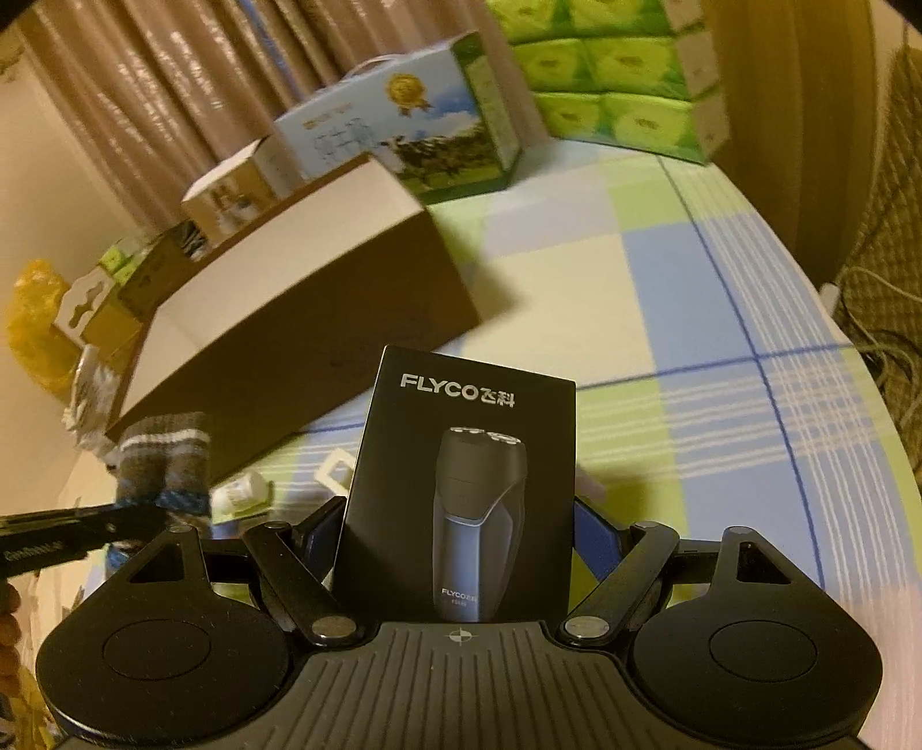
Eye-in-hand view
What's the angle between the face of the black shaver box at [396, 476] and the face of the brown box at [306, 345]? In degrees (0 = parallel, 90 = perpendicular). 69°
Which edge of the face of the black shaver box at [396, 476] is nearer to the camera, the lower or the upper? lower
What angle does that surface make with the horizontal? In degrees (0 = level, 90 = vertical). 30°
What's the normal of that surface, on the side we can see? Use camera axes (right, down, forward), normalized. (0.12, -0.48, -0.87)
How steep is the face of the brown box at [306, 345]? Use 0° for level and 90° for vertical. 90°
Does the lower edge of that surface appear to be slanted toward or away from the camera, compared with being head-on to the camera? away
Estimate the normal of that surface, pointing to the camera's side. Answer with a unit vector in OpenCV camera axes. (0.34, 0.62, -0.71)
